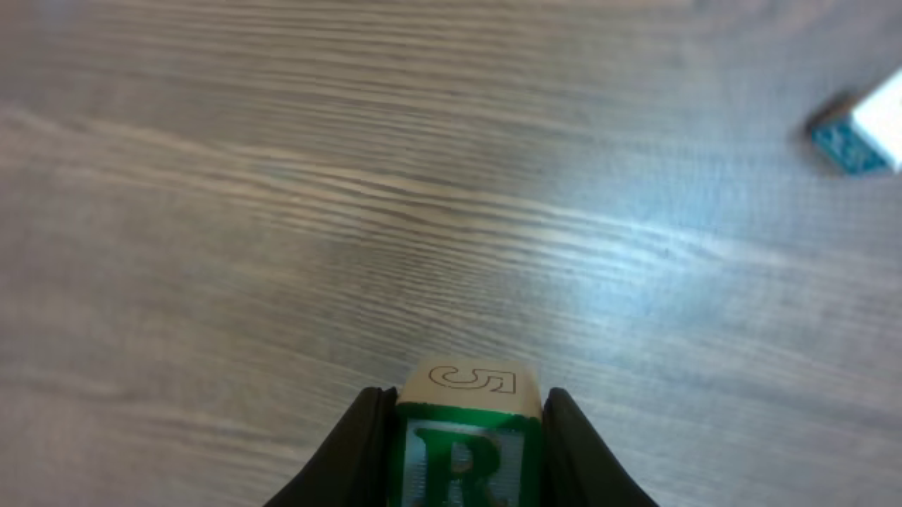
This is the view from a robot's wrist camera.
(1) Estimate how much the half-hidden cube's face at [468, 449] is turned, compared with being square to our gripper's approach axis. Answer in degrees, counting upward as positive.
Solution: 23
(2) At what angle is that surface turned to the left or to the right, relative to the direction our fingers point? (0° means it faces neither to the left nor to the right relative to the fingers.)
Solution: Left by 6°
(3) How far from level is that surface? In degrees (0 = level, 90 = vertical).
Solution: 4°
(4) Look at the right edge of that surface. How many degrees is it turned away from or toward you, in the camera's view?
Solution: Toward by 5°
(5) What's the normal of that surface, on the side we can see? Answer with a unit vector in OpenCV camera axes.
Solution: x=-0.11, y=0.05, z=-0.99
